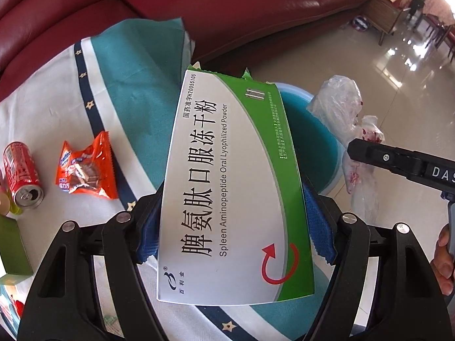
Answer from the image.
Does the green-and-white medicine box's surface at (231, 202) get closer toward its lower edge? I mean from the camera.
Yes
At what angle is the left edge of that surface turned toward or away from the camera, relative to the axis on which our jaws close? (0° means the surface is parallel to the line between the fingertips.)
13° toward
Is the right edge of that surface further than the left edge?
Yes
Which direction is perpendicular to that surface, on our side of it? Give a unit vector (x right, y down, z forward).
[0.20, -0.38, -0.90]
